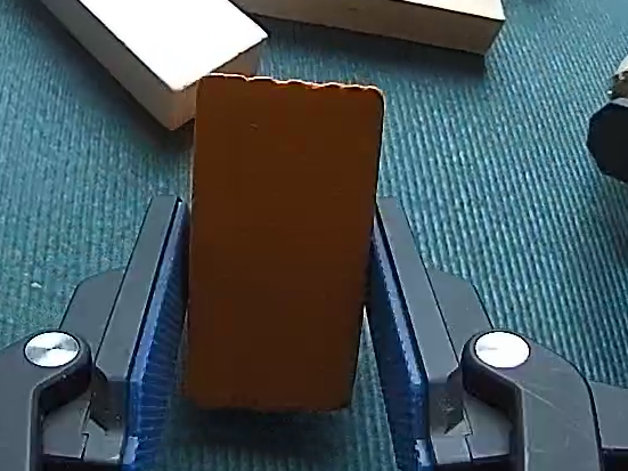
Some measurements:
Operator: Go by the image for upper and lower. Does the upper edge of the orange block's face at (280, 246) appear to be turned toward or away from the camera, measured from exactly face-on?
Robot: Toward the camera.
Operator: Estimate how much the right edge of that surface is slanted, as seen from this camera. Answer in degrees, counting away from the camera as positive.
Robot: 2
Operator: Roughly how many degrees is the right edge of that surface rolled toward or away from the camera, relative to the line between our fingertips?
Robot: Away from the camera by 1°.
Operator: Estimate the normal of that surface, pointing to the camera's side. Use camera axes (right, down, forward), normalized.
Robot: x=0.08, y=0.31, z=-0.95
